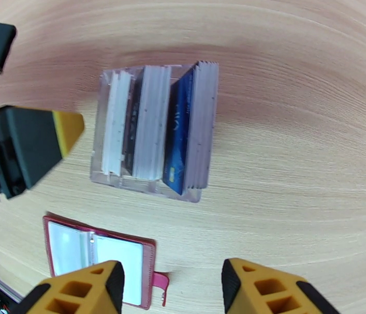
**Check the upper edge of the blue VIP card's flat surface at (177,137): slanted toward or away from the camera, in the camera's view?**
away

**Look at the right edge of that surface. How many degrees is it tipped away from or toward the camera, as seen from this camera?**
toward by 63 degrees

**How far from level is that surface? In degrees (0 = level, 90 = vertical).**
56 degrees

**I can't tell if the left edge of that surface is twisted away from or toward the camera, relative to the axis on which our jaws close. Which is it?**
away

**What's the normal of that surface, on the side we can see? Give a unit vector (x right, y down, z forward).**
(-0.87, -0.08, -0.48)

